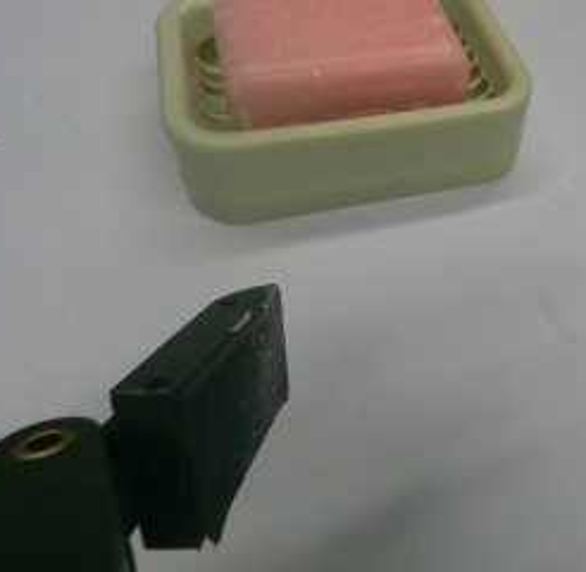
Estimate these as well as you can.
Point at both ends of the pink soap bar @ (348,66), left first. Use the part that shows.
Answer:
(222,74) and (467,59)
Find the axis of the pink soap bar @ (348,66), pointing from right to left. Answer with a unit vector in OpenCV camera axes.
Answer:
x=-0.99, y=0.15, z=0.04
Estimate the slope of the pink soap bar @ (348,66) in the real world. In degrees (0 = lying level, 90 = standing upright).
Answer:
0 deg
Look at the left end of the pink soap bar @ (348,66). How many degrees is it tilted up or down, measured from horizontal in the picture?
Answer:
down by 4 deg
